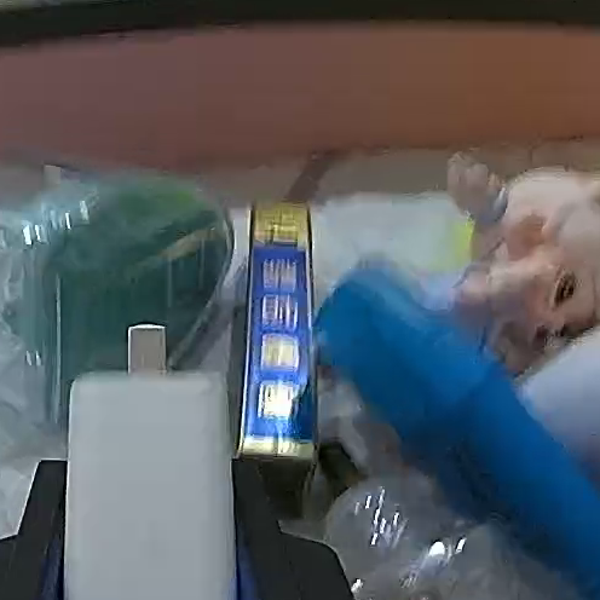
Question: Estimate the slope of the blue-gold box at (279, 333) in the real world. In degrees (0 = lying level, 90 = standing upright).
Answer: 0°

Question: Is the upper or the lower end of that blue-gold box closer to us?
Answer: lower

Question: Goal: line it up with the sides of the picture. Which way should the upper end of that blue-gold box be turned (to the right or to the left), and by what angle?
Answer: turn it left by 1°

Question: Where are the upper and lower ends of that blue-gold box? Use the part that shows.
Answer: (279, 203) and (276, 463)

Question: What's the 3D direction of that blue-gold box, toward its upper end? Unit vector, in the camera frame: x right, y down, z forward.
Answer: x=-0.02, y=-0.68, z=0.74

